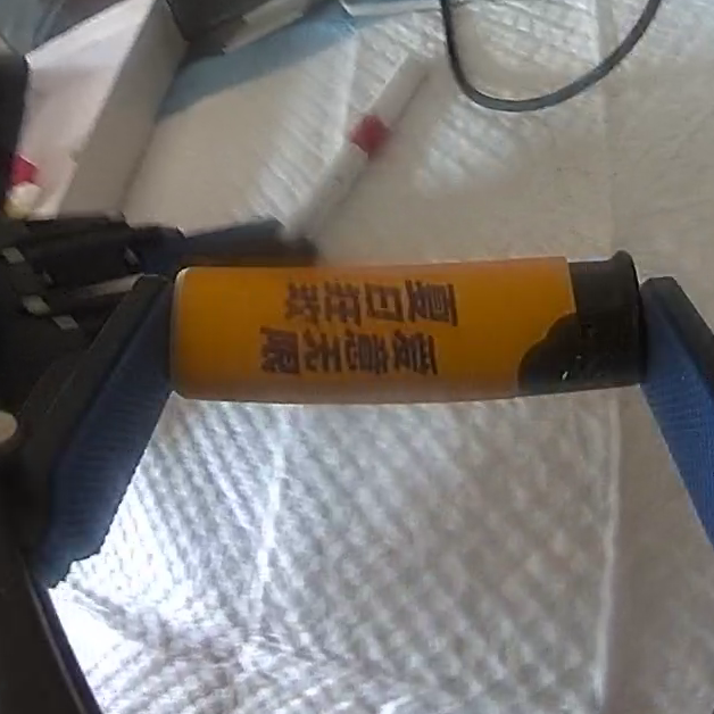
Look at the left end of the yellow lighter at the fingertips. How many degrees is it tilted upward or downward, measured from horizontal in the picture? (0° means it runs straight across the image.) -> down by 2 degrees
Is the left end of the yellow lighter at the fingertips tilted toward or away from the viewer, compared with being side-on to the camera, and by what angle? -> away by 2 degrees
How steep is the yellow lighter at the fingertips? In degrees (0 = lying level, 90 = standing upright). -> 31 degrees
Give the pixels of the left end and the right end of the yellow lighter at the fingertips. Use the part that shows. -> (171, 337) and (641, 319)
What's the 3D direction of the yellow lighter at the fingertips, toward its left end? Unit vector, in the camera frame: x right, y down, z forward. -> [-0.99, 0.02, 0.10]
